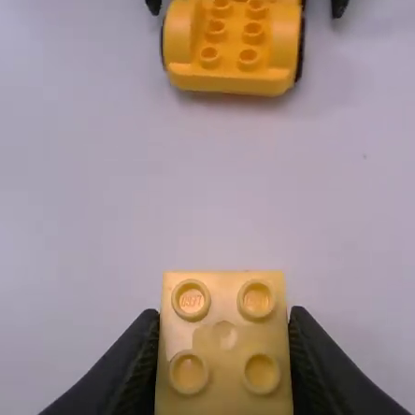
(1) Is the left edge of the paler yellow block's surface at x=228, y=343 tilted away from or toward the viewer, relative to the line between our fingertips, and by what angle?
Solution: Toward by 2°
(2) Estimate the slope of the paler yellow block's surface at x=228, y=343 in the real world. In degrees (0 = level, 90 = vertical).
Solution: 5°
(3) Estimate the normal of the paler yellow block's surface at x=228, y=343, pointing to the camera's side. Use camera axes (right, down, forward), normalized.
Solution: x=-0.02, y=-0.41, z=-0.91
